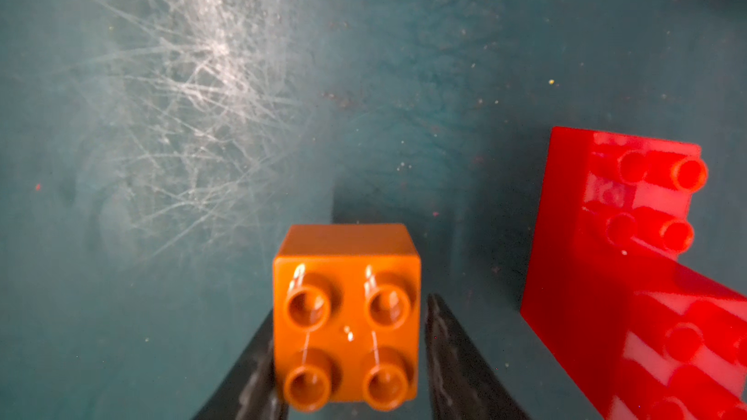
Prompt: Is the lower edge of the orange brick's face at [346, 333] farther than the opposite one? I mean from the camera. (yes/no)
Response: yes

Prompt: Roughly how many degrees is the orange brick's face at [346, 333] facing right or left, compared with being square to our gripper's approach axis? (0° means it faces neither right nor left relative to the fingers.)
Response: right by 2 degrees

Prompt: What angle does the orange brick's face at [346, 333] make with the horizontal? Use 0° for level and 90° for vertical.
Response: 4 degrees

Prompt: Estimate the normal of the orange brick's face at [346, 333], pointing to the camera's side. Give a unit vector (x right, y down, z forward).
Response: (0.10, 0.22, -0.97)

